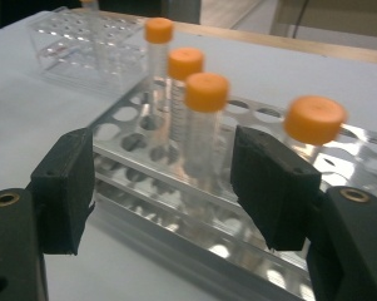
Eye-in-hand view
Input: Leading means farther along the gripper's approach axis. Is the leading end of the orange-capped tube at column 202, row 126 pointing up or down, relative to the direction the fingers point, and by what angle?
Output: Down by 62°
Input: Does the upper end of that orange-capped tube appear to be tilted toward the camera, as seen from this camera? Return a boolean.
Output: True
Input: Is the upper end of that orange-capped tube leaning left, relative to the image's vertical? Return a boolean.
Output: False
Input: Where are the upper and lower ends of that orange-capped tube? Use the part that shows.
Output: column 209, row 74 and column 195, row 177
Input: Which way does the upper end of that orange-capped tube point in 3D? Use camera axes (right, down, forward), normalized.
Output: [0.07, -0.70, -0.71]
